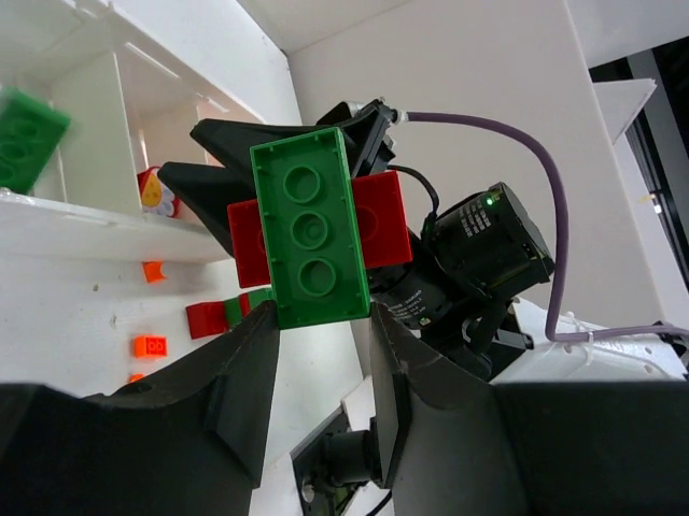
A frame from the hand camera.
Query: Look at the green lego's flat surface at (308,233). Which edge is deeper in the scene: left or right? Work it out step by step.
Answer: Normal (right, down, forward): (-0.16, 0.02, -0.99)
Result: Left.
